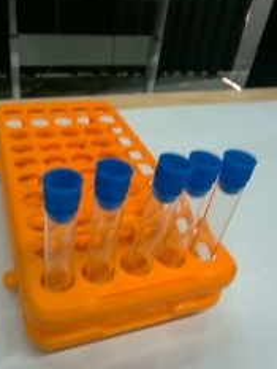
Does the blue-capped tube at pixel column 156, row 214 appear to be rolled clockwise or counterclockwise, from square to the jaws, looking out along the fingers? CW
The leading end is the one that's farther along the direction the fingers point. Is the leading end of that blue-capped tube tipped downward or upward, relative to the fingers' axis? down
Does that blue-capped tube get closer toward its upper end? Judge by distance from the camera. yes
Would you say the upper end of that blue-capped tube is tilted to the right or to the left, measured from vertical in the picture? right
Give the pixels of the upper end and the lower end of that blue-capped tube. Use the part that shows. column 179, row 155 and column 133, row 274
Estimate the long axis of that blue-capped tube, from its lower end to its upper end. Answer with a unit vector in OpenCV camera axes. x=0.23, y=-0.74, z=-0.63
